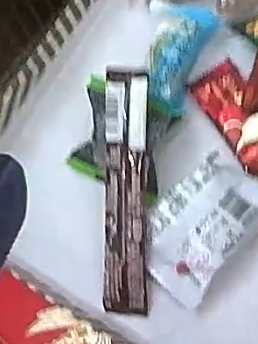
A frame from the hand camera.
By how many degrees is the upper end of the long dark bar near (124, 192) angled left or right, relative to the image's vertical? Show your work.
Ends: upper (126, 69); lower (125, 314)
Result: 0 deg
